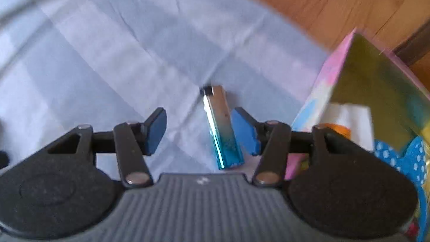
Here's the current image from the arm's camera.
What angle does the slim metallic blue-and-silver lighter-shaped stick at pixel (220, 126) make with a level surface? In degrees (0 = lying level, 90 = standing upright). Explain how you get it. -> Ends: lower (229, 168); upper (211, 84)
Axis, upper to lower (right, down, forward): x=0.20, y=0.94, z=-0.27
Up: x=0.23, y=-0.31, z=-0.92
Result: 0 degrees
